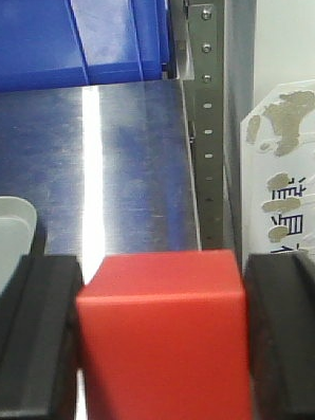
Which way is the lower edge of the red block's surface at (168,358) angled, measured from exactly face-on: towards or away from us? away
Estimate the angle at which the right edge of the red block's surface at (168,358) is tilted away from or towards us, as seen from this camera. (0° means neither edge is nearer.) 0°
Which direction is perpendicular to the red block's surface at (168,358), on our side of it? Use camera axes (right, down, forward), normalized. (-0.02, 0.32, -0.95)
